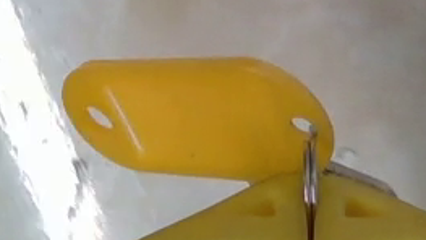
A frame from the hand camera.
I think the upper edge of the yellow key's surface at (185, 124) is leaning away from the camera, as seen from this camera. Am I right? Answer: no
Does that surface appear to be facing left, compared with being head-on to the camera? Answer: yes
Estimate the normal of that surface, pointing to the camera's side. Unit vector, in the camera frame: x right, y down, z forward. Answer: (-0.41, 0.56, -0.72)
